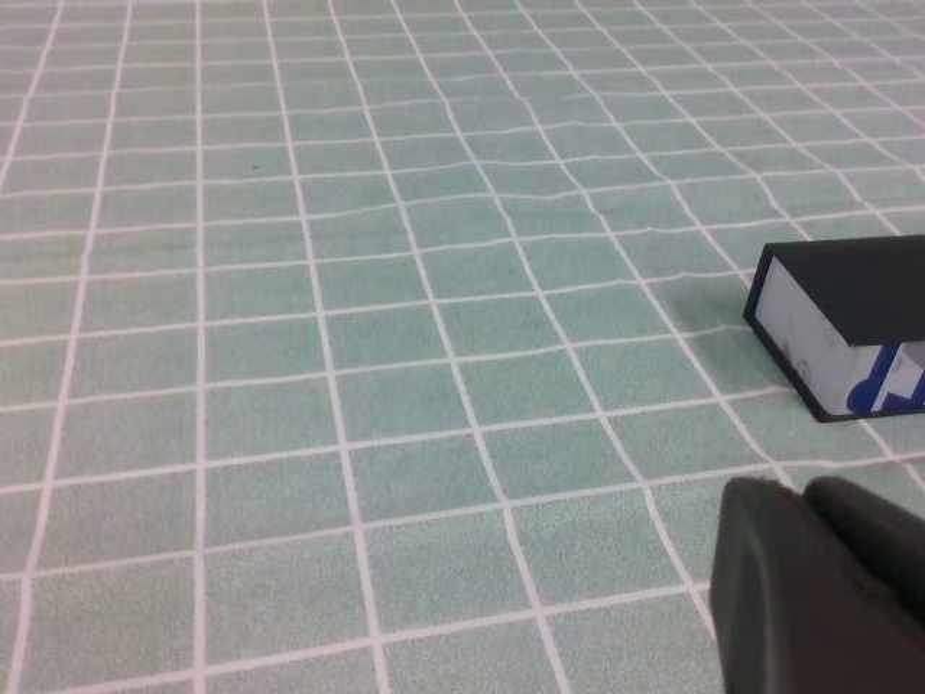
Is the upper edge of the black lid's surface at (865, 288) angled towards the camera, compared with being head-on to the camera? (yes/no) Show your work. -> Normal (right, down, forward): (0.00, -0.77, -0.64)
Result: No
